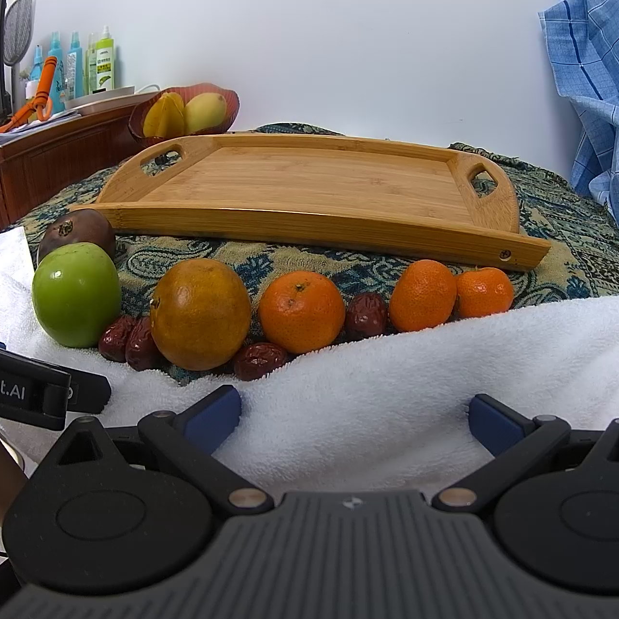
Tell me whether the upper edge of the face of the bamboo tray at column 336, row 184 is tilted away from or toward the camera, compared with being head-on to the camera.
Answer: away
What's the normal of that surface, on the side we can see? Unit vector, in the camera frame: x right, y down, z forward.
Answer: [-0.02, -0.79, -0.61]
